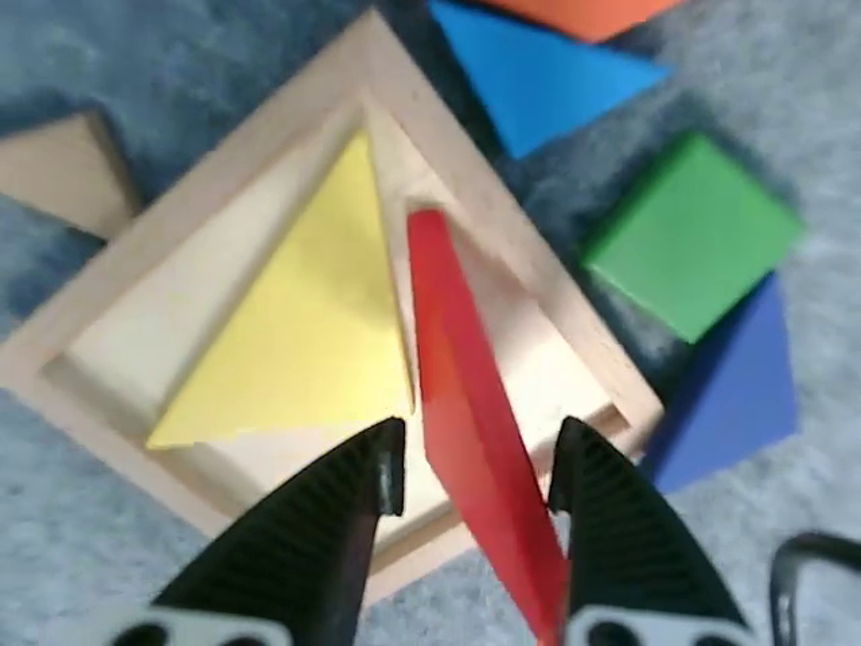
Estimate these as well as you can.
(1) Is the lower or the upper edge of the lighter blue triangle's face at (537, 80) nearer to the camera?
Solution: upper
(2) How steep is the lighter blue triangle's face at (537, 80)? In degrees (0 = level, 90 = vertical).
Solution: 4 deg
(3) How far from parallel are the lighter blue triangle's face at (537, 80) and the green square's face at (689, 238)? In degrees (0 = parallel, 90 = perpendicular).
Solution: 3 deg
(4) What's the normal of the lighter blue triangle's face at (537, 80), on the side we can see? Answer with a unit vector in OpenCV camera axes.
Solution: (-0.02, 0.50, -0.87)
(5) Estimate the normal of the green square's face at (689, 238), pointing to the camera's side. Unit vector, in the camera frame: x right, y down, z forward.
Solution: (-0.03, 0.45, -0.89)
